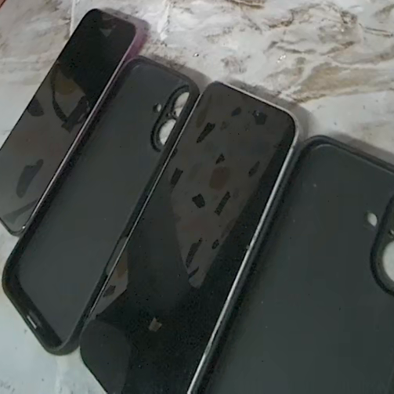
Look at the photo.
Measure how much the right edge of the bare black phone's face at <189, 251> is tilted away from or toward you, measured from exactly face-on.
toward by 33 degrees
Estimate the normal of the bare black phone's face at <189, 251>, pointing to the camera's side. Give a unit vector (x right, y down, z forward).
x=-0.53, y=-0.26, z=-0.81
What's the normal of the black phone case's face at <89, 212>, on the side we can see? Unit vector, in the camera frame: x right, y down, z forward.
x=-0.50, y=-0.31, z=-0.81
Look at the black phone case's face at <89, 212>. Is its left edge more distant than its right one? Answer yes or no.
yes
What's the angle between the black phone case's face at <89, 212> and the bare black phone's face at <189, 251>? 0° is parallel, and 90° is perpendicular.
3 degrees
